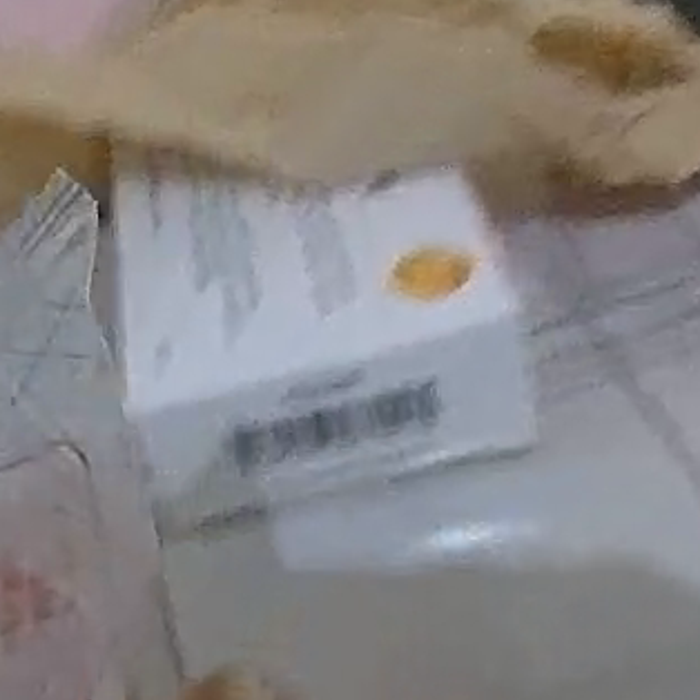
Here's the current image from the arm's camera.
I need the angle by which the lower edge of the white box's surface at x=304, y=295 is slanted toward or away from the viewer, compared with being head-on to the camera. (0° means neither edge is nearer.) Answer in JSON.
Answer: {"direction": "toward", "degrees": 48}
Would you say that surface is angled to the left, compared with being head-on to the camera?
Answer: Yep.
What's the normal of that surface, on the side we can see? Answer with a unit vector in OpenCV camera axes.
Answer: x=-0.16, y=-0.71, z=-0.69
